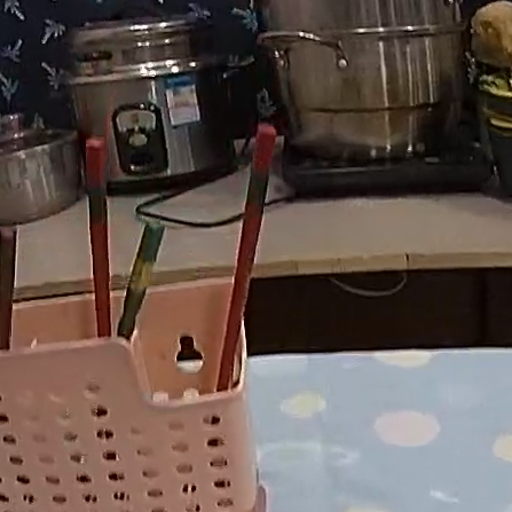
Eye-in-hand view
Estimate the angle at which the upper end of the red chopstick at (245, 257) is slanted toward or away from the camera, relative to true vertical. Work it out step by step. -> Ends: upper (267, 123); lower (222, 392)
Axis, lower to upper (right, down, forward): [0.15, -0.84, -0.52]
Up: [-0.12, -0.93, -0.34]
Result: Toward the camera by 13 deg
